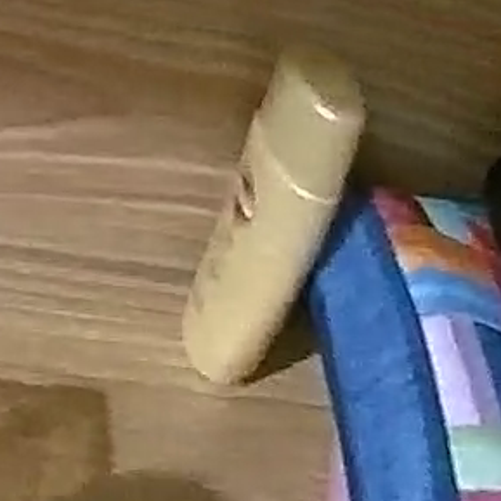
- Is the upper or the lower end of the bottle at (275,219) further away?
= Lower.
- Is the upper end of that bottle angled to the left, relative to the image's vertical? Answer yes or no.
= No.
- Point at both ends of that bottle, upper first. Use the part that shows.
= (334,56) and (204,378)
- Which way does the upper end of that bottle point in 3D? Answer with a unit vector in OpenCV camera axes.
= x=0.35, y=-0.75, z=-0.56
